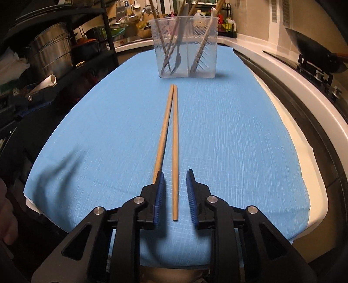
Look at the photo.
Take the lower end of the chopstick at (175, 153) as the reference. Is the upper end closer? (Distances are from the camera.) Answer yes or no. No.
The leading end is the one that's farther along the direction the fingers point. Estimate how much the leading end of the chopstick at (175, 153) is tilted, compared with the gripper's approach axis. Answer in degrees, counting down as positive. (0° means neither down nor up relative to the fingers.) -34
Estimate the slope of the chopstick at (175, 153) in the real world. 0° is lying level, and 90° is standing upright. 0 degrees.
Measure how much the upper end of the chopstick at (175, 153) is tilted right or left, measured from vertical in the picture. 0 degrees.
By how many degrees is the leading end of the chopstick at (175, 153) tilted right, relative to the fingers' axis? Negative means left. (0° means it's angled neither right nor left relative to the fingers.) 1
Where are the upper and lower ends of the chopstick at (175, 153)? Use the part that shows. (175, 85) and (175, 220)
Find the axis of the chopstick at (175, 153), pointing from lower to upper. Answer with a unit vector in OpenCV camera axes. [0.01, -0.75, 0.66]
